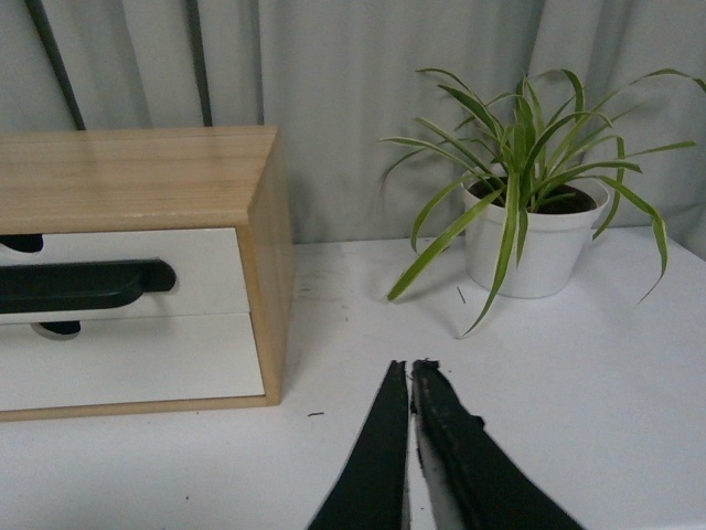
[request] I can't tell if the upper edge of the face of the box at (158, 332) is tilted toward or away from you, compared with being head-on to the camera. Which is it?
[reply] Toward.
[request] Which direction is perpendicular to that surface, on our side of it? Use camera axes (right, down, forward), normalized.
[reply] x=0.05, y=0.54, z=-0.84
